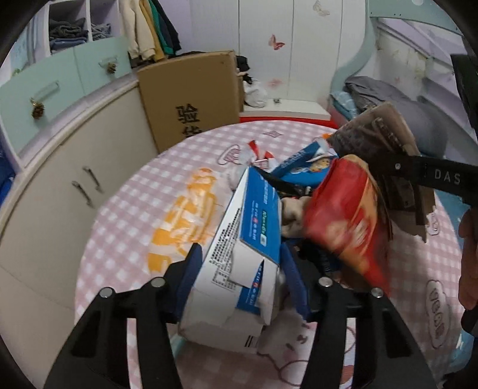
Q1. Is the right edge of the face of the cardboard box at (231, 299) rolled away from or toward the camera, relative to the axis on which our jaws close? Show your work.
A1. Normal (right, down, forward): (0.50, -0.34, -0.79)
Line between the fingertips: (1.00, 0.01, 0.00)
Result: Away from the camera.

